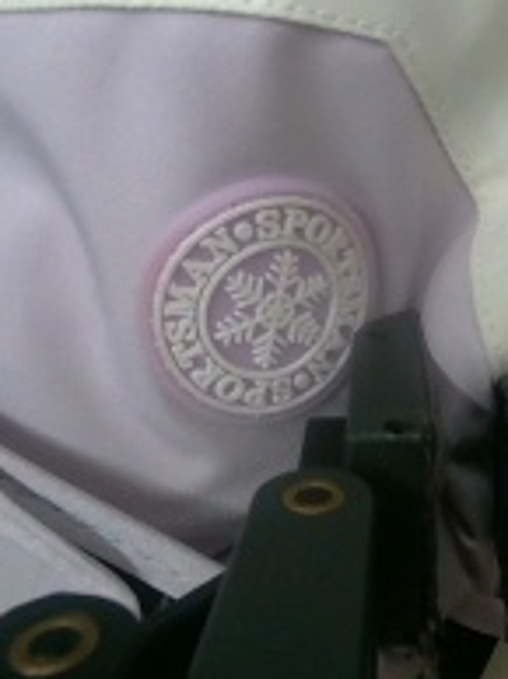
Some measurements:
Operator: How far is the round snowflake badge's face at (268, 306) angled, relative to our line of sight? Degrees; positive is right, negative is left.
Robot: 9
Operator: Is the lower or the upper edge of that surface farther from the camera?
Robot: Lower.
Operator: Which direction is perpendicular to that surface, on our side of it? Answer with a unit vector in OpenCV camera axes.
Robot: (0.14, 0.36, -0.92)
